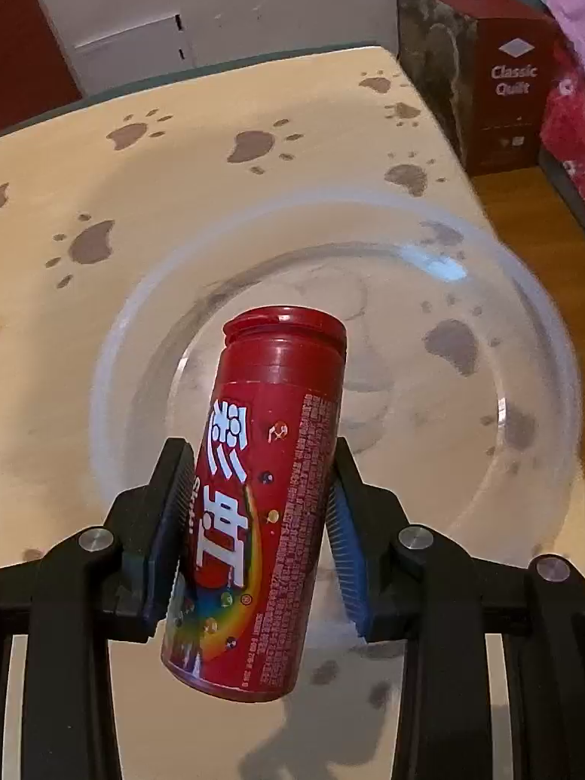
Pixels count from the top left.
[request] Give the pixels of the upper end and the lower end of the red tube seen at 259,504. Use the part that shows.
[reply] 295,306 and 220,697
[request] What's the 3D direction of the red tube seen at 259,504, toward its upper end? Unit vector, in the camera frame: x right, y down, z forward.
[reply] x=0.16, y=-0.96, z=0.25
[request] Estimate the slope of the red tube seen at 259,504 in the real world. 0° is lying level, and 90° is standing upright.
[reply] 9°
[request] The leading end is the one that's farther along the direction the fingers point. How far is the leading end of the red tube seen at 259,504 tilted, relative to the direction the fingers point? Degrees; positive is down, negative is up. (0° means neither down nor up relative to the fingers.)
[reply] -54
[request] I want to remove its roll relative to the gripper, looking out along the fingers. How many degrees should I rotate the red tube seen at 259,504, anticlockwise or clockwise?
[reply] turn it anticlockwise by 13°
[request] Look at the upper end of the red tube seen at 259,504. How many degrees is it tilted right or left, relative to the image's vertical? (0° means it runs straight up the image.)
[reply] right by 11°
